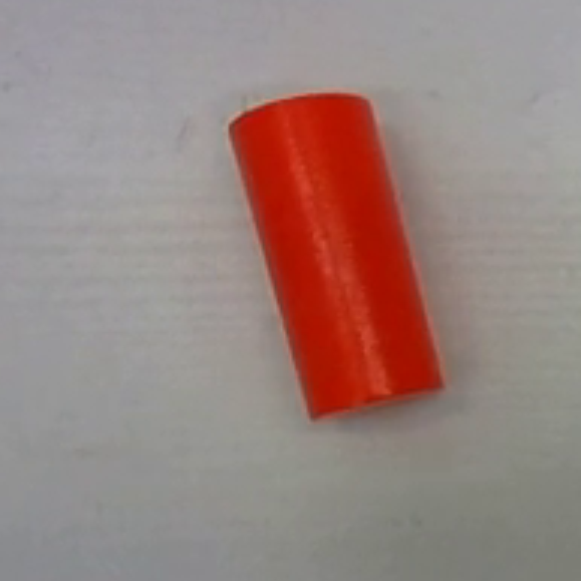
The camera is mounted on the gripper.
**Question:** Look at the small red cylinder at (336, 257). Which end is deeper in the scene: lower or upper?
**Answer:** Upper

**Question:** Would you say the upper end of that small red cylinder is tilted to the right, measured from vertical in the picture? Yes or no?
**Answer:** No

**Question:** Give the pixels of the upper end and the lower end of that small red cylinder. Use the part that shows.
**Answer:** (289, 99) and (379, 403)

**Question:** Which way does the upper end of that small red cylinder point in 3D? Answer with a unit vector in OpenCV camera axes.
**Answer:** x=-0.25, y=-0.96, z=0.13

